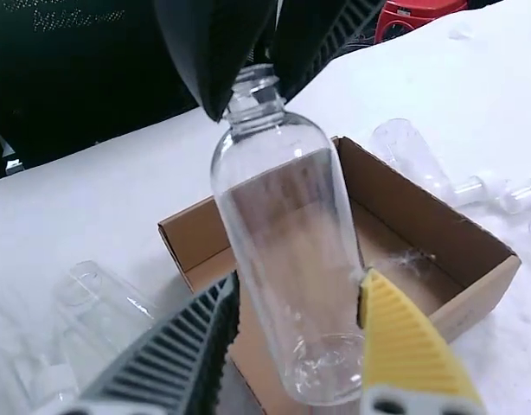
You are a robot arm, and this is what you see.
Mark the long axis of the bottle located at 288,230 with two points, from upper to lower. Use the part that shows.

242,68 and 338,404

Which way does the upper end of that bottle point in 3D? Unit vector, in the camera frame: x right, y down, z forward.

(-0.27, -0.92, -0.29)

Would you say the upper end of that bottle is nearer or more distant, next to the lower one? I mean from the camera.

Nearer

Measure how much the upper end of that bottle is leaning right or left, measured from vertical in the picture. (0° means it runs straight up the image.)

16° left

